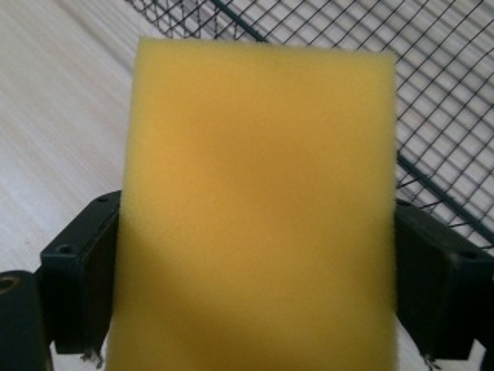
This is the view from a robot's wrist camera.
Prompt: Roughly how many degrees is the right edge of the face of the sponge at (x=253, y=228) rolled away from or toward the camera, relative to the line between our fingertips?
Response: 1 degree away from the camera

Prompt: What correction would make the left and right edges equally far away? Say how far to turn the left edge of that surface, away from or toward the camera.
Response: Turn it 8 degrees away from the camera

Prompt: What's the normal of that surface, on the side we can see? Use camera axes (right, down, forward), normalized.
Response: [0.11, -0.09, -0.99]

